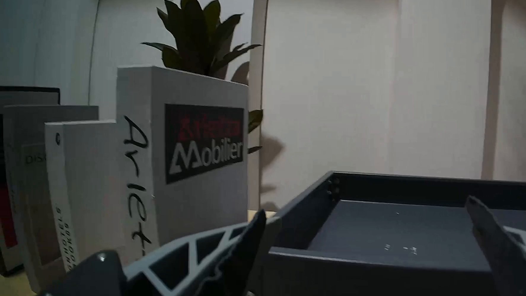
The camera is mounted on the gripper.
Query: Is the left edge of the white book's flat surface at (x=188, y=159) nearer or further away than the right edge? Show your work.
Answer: Normal (right, down, forward): [0.92, 0.06, -0.39]
Result: Nearer.
